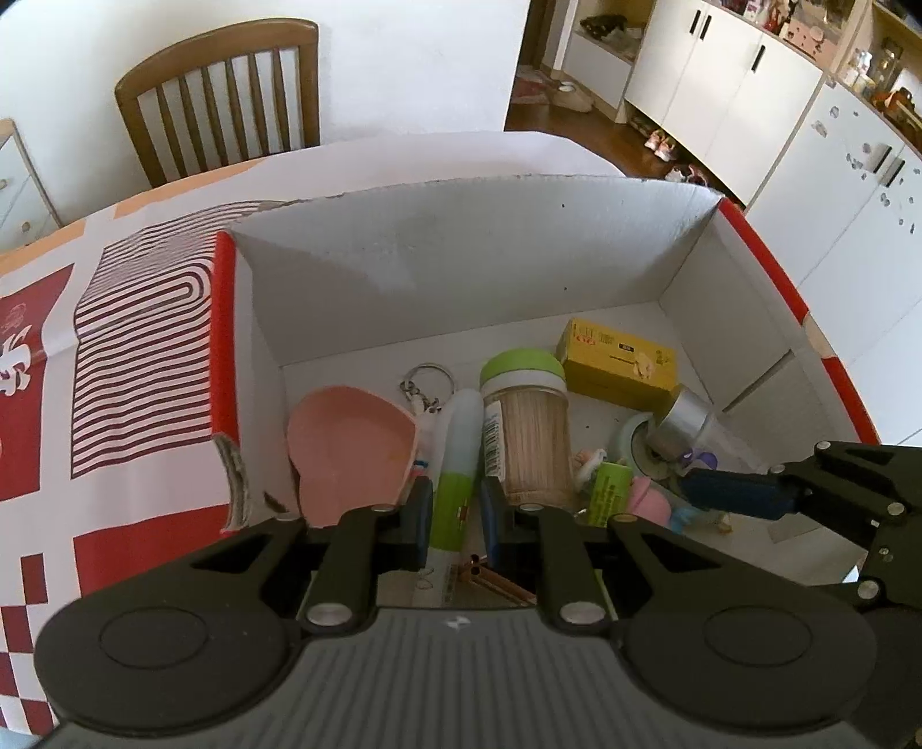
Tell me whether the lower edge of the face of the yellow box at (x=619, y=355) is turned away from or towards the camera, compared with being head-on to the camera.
Towards.
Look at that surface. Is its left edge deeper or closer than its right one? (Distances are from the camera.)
Closer.
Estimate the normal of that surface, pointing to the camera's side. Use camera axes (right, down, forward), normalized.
(0.10, -0.46, -0.88)
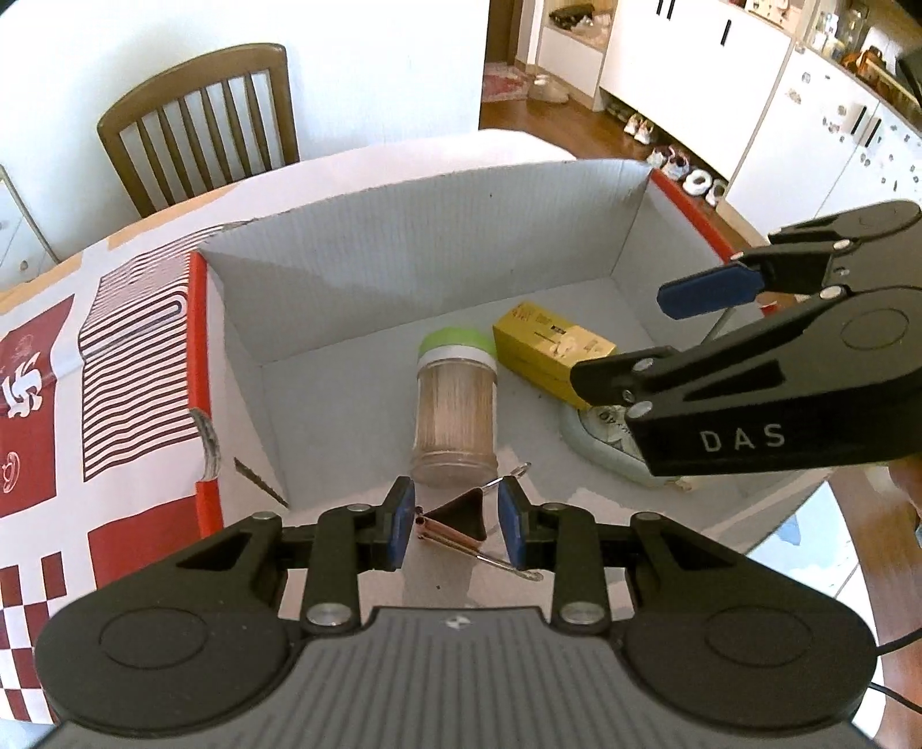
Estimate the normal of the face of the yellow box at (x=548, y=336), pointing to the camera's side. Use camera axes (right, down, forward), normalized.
(-0.20, -0.66, -0.72)
